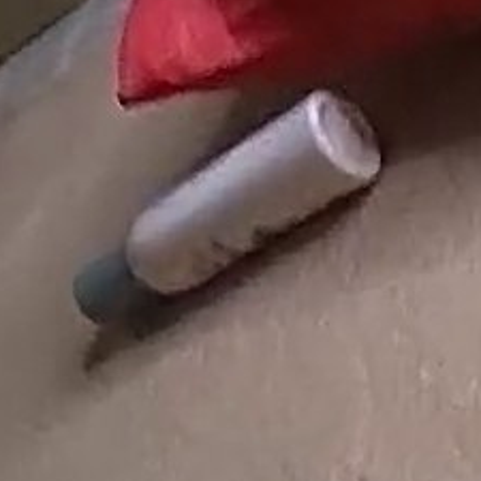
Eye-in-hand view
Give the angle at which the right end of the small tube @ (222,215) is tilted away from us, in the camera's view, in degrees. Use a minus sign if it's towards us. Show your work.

Ends: right (366,123); left (83,315)
Axis, left to right (right, down, forward): [0.69, -0.46, -0.57]
Result: -35

